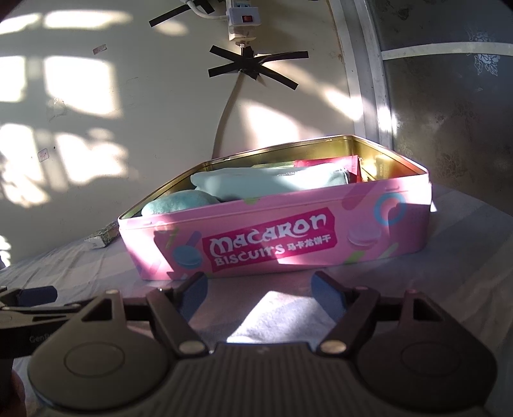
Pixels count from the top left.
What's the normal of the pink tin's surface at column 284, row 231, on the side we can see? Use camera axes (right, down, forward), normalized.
x=-0.12, y=0.39, z=-0.91

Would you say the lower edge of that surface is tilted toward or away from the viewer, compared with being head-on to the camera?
away from the viewer

